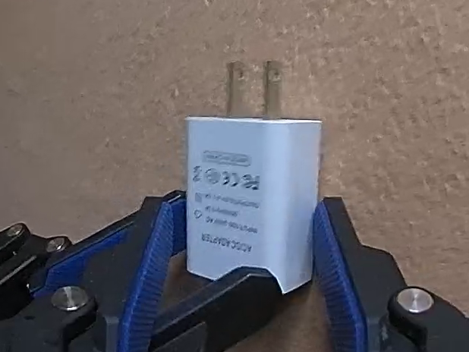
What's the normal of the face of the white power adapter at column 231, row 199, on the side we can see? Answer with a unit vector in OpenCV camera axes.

x=-0.61, y=0.09, z=-0.79

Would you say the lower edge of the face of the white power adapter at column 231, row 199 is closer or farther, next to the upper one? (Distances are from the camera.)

Farther.

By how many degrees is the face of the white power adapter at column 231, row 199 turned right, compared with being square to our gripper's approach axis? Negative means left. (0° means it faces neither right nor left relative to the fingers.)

-39

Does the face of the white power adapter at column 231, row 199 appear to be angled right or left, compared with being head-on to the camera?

Left.

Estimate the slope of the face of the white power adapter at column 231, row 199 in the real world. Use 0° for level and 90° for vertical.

4 deg.

